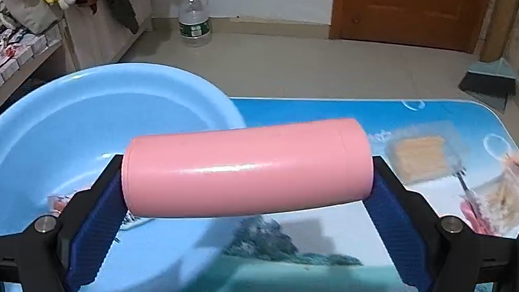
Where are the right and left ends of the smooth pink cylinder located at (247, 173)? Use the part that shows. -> (372, 157) and (121, 177)
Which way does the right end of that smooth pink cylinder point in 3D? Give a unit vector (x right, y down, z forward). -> [1.00, -0.09, 0.04]
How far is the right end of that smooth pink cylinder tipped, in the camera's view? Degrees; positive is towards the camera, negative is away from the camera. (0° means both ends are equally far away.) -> 0
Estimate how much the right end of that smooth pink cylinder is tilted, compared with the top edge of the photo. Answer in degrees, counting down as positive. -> -5
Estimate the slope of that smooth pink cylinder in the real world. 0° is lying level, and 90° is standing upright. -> 2°
